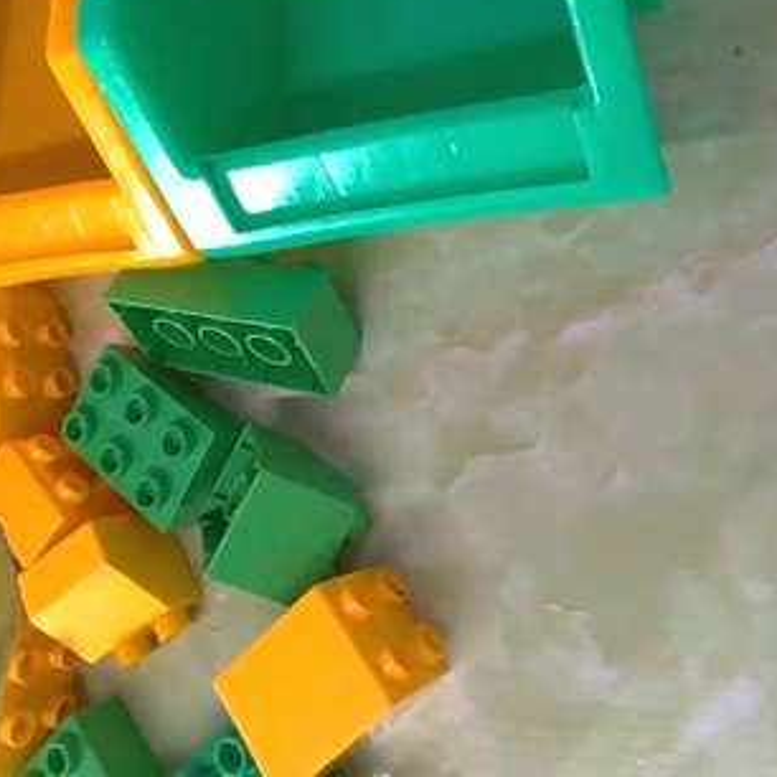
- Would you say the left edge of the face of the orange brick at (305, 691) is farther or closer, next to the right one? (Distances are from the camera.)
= Farther.
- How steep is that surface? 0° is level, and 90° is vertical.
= 1 degree.
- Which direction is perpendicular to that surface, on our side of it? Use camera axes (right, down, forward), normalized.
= x=-0.45, y=-0.01, z=-0.89
